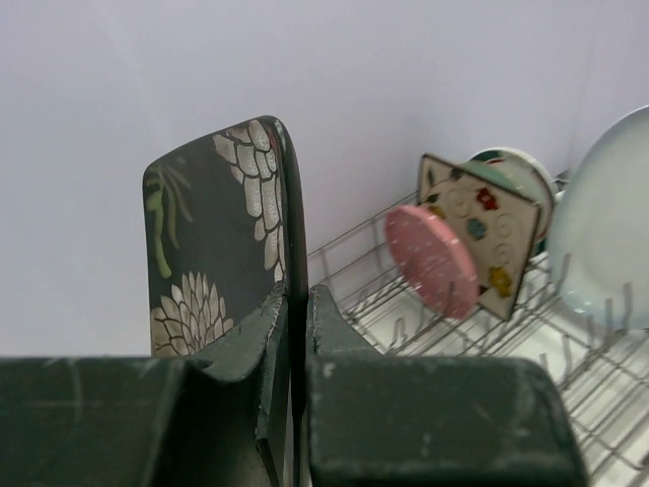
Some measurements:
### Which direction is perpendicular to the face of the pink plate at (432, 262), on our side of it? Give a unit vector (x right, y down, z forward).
[-0.81, 0.50, -0.29]

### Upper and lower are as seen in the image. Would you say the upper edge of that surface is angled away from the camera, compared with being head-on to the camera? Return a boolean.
False

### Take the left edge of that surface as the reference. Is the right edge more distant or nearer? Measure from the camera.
Nearer

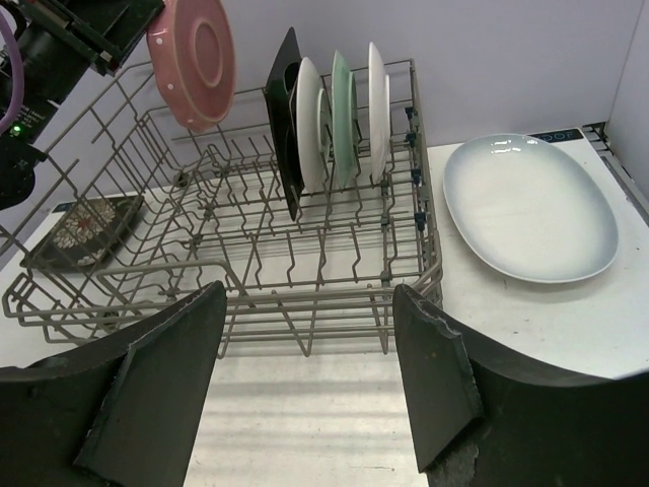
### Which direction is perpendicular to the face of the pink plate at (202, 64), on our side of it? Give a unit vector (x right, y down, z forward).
[0.95, 0.04, -0.31]

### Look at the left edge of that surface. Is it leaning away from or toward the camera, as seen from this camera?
Toward

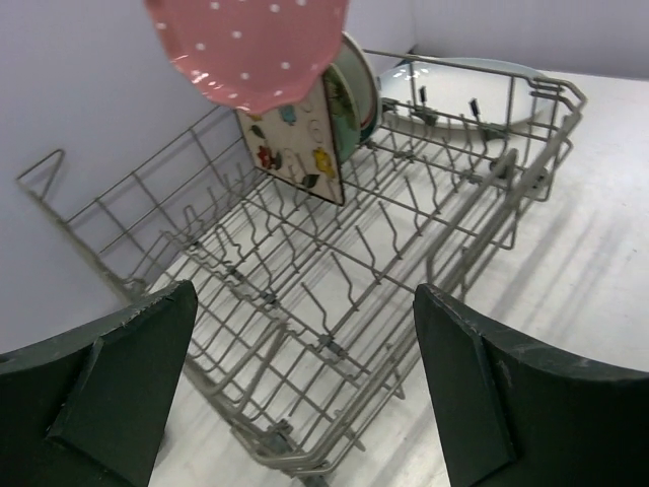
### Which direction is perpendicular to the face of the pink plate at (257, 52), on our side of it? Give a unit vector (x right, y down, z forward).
[-0.29, 0.44, -0.85]

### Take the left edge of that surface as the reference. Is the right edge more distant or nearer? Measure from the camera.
Nearer

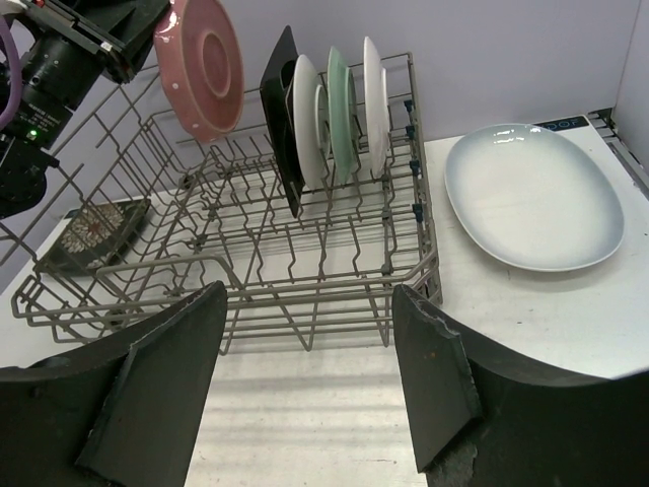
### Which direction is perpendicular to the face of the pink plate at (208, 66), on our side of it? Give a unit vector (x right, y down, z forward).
[0.90, -0.02, -0.43]

